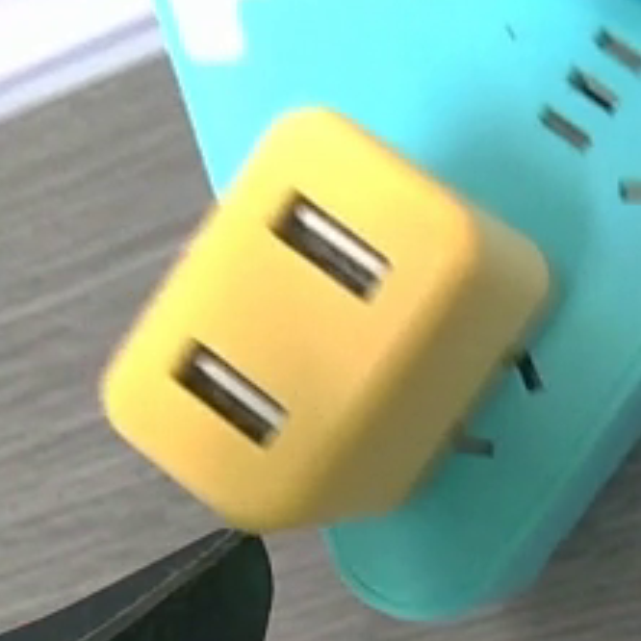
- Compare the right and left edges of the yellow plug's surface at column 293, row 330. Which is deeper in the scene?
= Left
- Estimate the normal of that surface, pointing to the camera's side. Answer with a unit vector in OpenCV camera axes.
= (-0.36, -0.07, -0.93)
